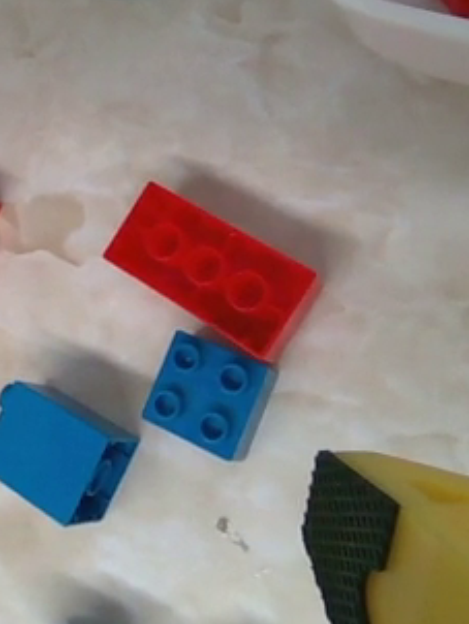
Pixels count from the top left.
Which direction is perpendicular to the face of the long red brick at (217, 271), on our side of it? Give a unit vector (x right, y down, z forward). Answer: [-0.25, -0.07, -0.97]
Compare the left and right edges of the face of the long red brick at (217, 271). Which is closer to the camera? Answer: Right
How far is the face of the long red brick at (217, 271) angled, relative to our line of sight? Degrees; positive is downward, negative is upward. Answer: -7
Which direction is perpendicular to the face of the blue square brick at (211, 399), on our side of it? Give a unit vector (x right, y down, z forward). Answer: [-0.19, -0.13, -0.97]
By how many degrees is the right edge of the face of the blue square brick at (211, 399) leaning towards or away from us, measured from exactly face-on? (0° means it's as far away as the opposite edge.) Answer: Towards by 13°
